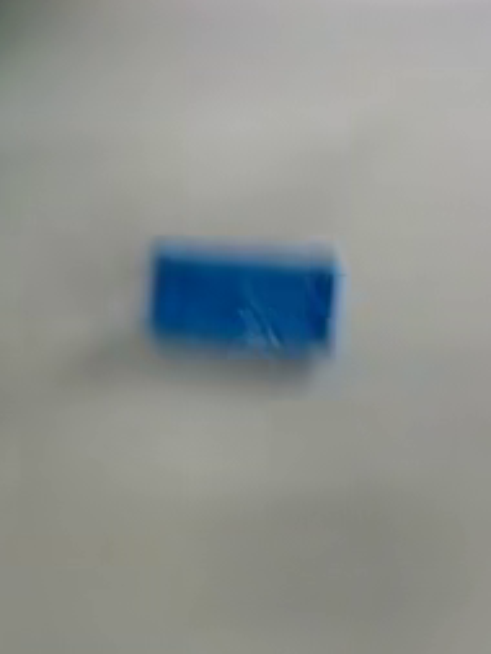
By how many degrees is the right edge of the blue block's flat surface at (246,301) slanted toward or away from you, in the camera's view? 4 degrees toward
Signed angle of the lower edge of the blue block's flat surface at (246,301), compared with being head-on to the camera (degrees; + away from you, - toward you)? 3
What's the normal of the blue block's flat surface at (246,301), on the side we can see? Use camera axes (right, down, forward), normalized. (-0.08, 0.07, -0.99)
